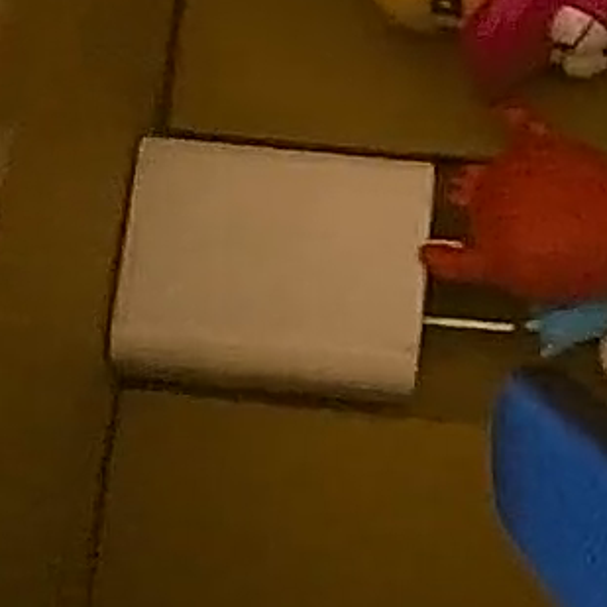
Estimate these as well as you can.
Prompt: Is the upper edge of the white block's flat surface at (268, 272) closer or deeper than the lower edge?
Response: Deeper

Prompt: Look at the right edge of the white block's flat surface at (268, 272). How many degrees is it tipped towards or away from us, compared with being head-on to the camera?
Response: Towards us by 1 degree

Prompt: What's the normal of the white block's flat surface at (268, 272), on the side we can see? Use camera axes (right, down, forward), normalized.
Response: x=0.00, y=-0.24, z=-0.97

